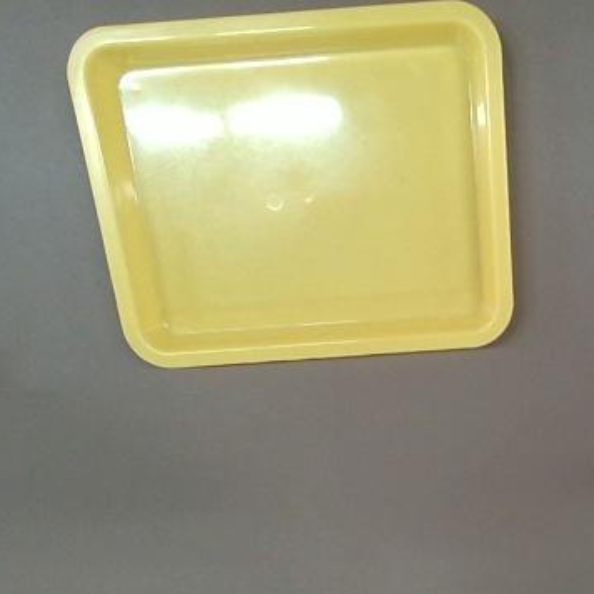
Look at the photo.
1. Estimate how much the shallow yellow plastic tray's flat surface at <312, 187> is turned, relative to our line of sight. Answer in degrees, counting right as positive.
-13
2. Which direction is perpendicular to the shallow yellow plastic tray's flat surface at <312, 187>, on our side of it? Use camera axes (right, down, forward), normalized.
x=-0.25, y=0.13, z=-0.96
